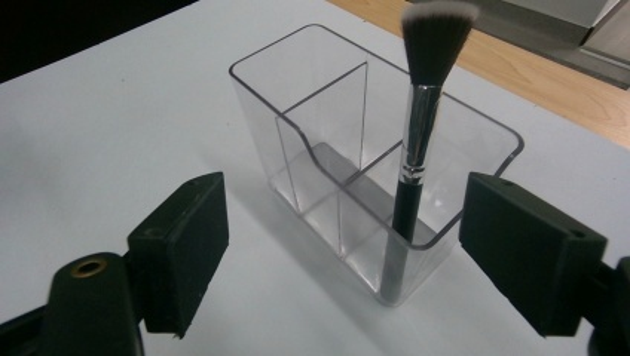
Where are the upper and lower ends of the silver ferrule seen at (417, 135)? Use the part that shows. (426, 85) and (408, 183)
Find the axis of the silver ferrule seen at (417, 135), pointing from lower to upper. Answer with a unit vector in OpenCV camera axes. x=0.02, y=-0.88, z=-0.48
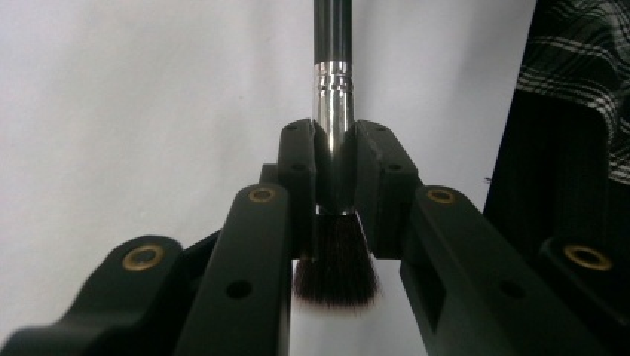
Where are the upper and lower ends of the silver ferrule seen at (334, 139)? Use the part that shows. (333, 61) and (336, 214)
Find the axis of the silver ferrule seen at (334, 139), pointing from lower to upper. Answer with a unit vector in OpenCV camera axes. x=-0.03, y=-1.00, z=-0.08
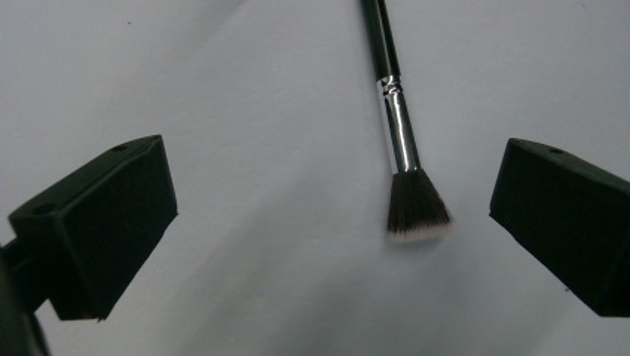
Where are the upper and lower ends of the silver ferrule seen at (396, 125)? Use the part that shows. (386, 77) and (407, 171)
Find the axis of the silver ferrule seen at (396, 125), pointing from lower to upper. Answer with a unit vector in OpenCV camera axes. x=-0.15, y=-0.96, z=0.22
